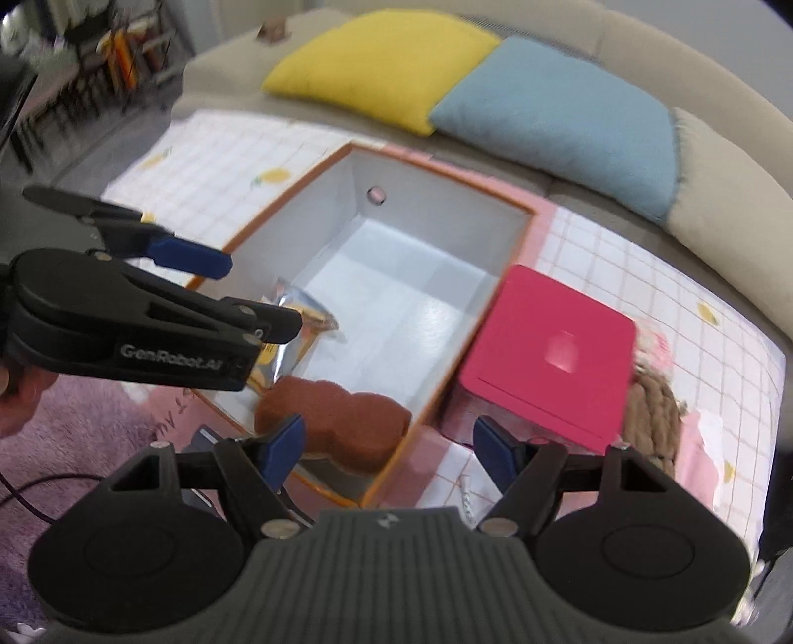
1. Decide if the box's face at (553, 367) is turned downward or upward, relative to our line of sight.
Upward
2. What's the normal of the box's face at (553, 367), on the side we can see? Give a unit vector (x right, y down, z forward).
(0.01, -0.50, -0.87)
